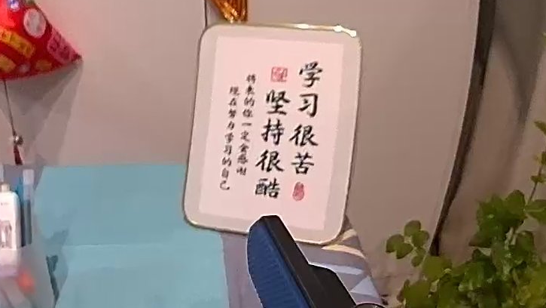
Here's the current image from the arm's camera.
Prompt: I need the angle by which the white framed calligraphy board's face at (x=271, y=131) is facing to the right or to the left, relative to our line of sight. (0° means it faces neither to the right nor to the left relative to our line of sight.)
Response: Left by 7°.

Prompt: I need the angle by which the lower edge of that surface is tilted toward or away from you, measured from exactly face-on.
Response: 0°.

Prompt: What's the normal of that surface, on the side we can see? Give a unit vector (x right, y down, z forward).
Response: [-0.12, 0.05, -0.99]

